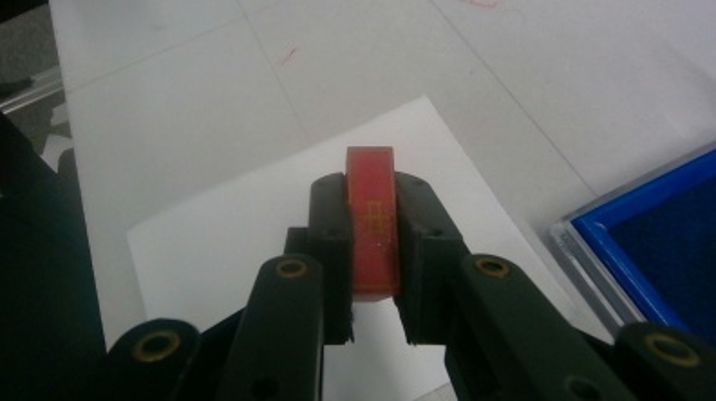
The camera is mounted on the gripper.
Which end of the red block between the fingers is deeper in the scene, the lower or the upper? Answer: upper
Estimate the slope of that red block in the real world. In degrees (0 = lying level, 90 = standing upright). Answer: 3 degrees
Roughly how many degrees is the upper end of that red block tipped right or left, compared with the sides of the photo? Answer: 4 degrees left
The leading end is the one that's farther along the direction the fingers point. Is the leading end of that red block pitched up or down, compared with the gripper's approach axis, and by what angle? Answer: 51 degrees up
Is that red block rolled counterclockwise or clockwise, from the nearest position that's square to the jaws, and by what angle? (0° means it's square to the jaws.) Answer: 2 degrees counterclockwise
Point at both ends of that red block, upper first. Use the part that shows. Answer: (368,146) and (378,300)
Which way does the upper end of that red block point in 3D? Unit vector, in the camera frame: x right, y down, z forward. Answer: (-0.05, -0.95, 0.32)
